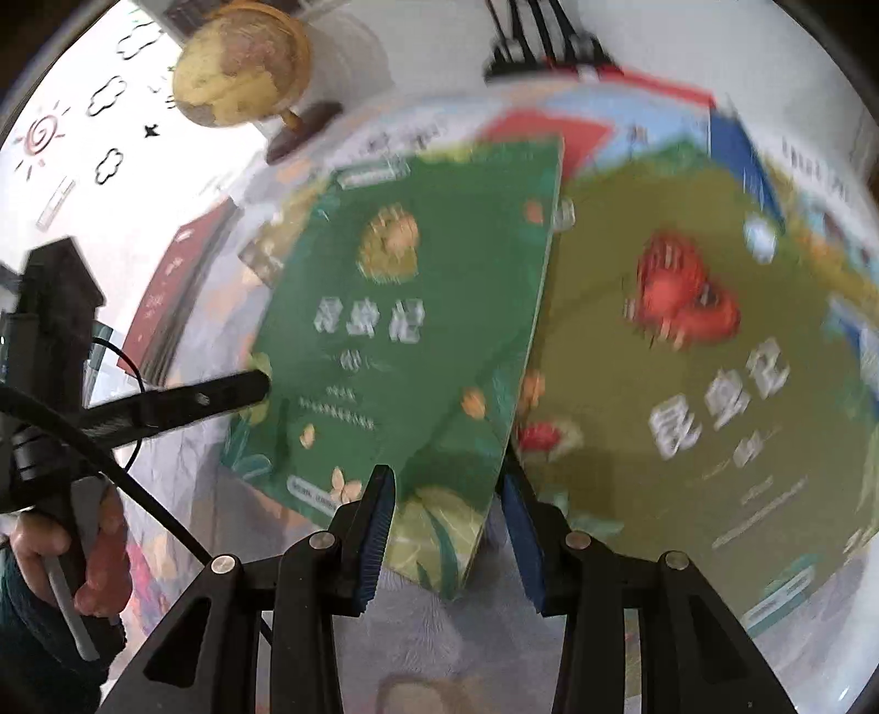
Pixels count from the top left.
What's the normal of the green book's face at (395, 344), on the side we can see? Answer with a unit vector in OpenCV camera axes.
x=-0.40, y=-0.30, z=-0.87

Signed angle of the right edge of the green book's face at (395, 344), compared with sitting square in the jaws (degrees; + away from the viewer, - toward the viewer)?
-23

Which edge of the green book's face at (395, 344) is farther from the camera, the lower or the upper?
the upper edge

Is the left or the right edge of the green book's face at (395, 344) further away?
the left edge

